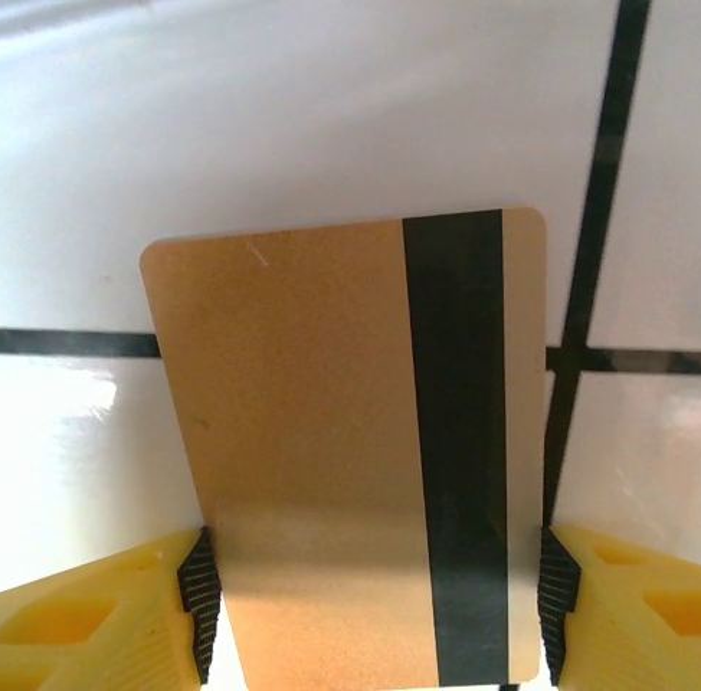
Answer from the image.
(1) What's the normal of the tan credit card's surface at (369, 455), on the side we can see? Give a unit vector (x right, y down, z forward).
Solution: [-0.01, 0.33, -0.94]
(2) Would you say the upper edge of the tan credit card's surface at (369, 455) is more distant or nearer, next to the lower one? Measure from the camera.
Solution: nearer
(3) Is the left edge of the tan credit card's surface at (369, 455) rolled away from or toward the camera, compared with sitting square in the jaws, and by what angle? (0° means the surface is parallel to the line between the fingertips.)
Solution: toward by 1 degree
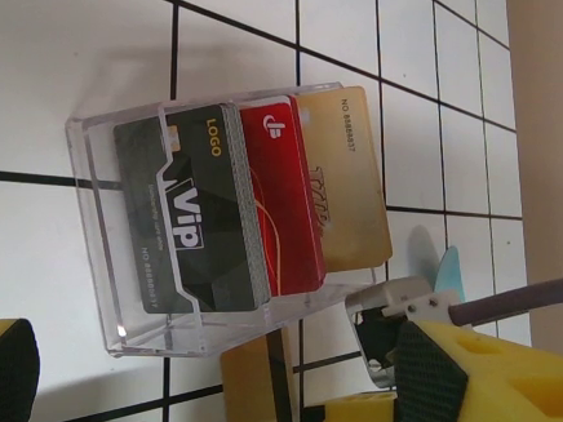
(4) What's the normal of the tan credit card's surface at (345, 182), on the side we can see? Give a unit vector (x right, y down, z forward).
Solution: [0.20, 0.11, -0.97]
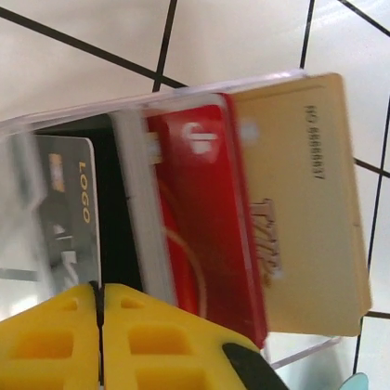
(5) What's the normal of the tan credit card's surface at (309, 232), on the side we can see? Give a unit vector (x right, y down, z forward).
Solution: [-0.18, 0.21, -0.96]
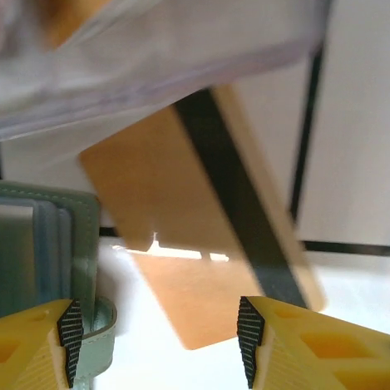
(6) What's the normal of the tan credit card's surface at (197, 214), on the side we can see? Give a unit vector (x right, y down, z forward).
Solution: [-0.01, 0.32, -0.95]
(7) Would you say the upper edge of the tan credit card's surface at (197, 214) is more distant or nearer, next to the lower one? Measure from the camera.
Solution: nearer
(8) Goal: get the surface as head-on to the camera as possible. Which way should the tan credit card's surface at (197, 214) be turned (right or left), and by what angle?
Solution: 0 degrees
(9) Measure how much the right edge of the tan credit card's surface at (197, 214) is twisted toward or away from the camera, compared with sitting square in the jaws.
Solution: toward by 7 degrees
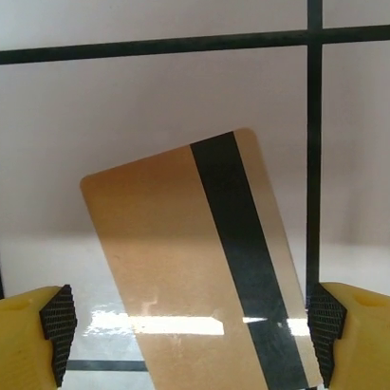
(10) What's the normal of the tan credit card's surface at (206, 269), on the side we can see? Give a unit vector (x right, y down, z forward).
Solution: [-0.05, 0.26, -0.97]
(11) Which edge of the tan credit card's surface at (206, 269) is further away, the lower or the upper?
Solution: lower
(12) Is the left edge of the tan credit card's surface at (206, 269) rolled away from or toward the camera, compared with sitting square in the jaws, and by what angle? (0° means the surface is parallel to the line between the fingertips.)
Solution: away by 4 degrees
